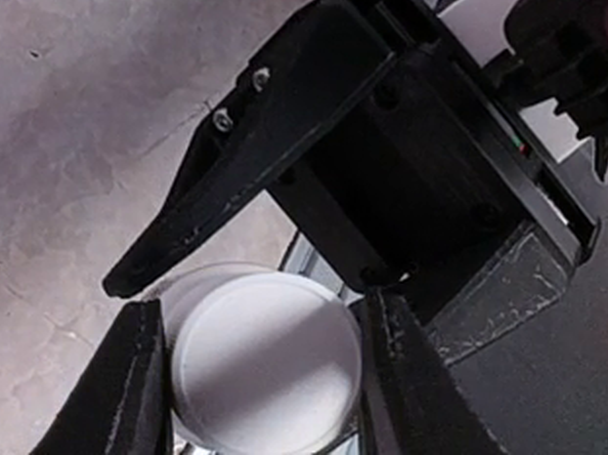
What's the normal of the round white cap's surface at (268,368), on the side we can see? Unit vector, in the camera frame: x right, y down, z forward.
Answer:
[0.21, -0.17, -0.96]
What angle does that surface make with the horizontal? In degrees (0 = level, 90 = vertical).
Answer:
26 degrees
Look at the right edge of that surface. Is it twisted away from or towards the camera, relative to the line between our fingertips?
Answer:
away
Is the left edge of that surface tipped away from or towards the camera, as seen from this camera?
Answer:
towards
